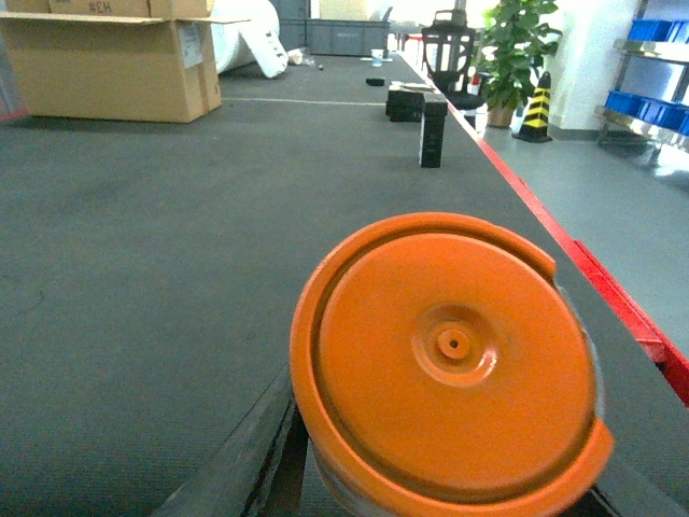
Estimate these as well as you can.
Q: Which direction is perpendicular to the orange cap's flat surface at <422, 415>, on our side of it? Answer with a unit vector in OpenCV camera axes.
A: (-0.04, -0.16, -0.99)
